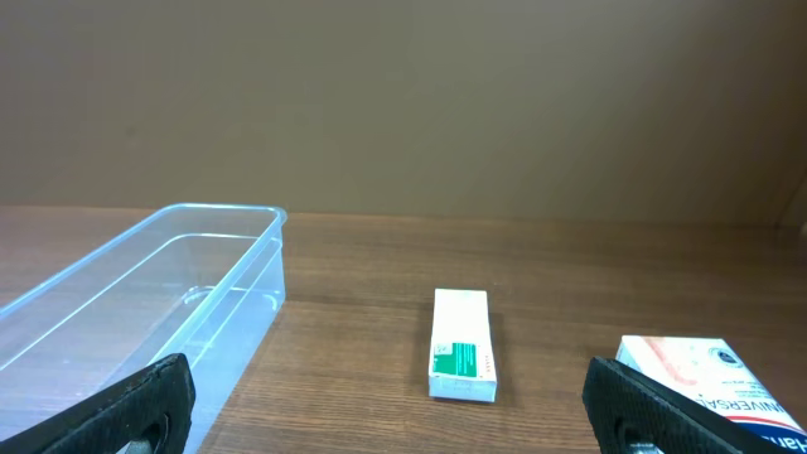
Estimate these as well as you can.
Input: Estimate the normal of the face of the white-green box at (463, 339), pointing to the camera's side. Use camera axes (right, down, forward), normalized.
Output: [0.00, -0.90, -0.43]
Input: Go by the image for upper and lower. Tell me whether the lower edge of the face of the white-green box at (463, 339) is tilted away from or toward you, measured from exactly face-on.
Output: toward me
